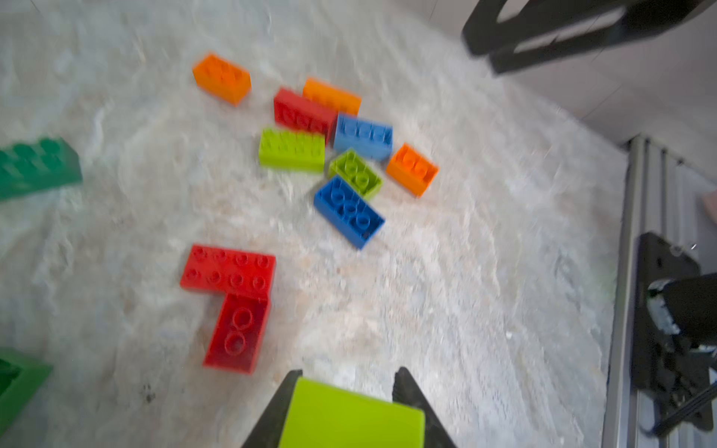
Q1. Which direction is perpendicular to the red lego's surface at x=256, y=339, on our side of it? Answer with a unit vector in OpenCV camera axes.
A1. [0.18, -0.46, -0.87]

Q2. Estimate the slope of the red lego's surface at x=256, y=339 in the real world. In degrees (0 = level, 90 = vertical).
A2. 3°

